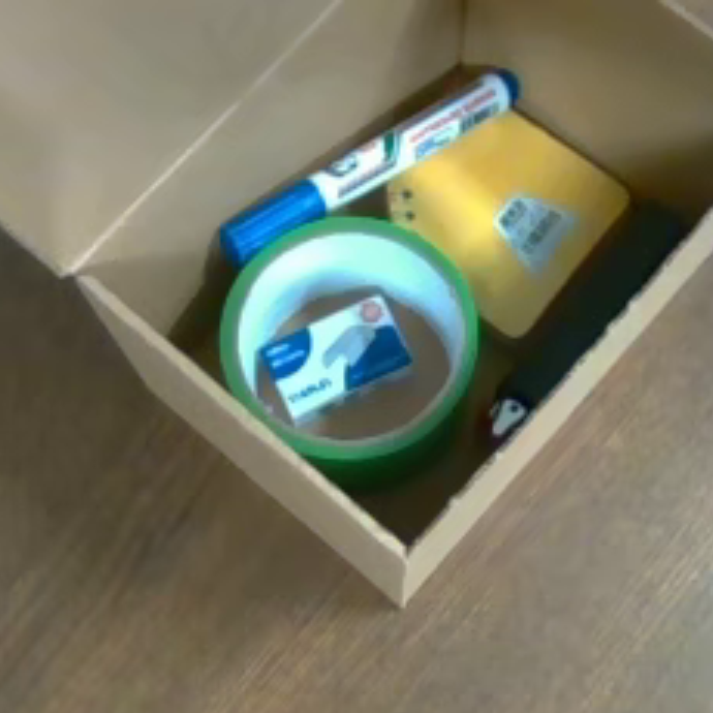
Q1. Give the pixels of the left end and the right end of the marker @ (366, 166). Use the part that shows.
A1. (222, 247) and (517, 82)

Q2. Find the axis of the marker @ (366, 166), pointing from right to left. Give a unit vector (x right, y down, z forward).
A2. x=-0.77, y=0.49, z=-0.40

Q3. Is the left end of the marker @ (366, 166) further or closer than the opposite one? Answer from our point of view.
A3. closer

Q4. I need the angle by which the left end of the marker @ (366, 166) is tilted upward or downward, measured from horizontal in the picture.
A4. down by 29°

